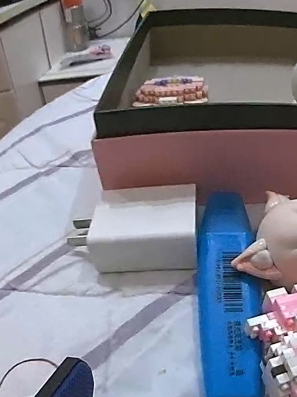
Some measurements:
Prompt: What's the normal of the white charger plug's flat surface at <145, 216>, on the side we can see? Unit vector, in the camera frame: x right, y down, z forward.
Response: [-0.15, -0.77, -0.62]

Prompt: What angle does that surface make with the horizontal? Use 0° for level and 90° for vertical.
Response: 2°

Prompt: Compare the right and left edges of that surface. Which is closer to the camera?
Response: Right

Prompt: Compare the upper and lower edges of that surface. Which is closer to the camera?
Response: Lower

